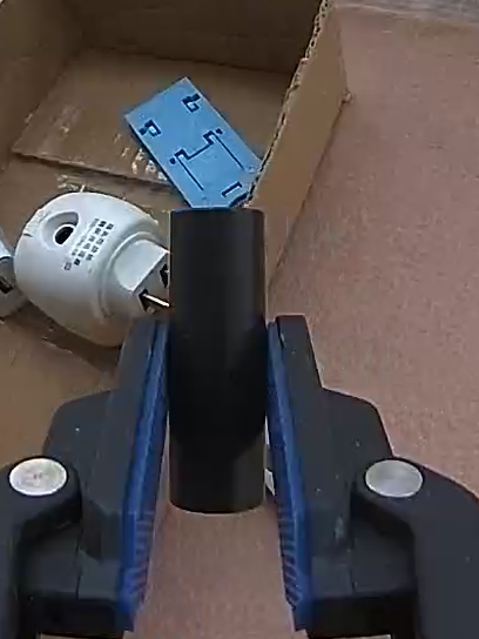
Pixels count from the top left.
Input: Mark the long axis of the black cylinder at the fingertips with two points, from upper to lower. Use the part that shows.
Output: [213, 207] and [219, 514]
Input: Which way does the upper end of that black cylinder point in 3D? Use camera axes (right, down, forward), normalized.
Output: (-0.02, -1.00, -0.09)
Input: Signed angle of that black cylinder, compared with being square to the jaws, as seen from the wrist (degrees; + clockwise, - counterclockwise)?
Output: -1
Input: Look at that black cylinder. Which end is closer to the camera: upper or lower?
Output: The upper end.
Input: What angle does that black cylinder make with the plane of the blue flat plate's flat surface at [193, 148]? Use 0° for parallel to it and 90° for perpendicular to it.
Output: 25 deg.
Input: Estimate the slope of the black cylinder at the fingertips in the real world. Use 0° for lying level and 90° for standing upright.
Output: 30 deg.
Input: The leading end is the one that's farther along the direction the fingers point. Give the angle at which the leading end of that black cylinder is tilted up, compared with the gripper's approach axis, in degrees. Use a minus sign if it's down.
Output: 67
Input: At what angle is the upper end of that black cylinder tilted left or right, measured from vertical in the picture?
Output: 1 deg left.
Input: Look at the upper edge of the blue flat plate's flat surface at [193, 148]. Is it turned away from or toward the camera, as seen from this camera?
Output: Away from the camera.
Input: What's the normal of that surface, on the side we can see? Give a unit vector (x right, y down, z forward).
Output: (-0.19, -0.34, -0.92)
